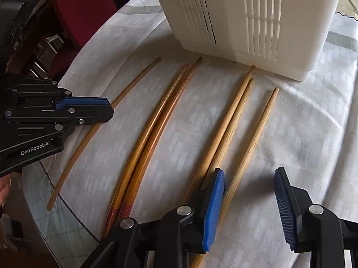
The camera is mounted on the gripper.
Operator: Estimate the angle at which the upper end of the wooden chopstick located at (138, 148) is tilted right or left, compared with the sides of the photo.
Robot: 25 deg right
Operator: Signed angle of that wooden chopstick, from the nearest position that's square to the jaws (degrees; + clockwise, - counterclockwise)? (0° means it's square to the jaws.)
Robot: 25
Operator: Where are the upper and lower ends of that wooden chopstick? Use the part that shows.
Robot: (187, 63) and (105, 239)
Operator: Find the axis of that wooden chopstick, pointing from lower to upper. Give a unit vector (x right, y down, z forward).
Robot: [0.44, -0.88, 0.19]
